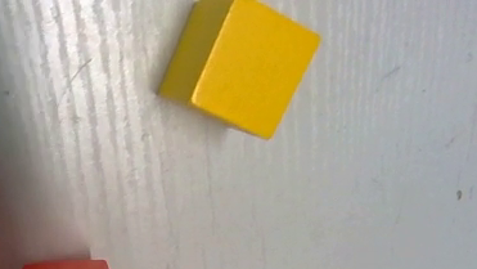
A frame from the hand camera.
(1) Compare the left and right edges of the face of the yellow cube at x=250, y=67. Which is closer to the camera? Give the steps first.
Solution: Normal (right, down, forward): (0.41, 0.13, -0.90)
Result: left
